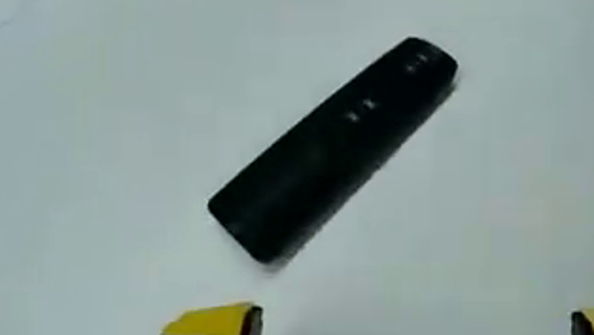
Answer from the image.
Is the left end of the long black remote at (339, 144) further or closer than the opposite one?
closer
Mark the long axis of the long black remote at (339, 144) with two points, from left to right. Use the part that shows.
(236, 242) and (443, 48)
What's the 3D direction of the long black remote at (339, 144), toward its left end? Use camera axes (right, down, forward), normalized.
x=-0.71, y=0.64, z=-0.29
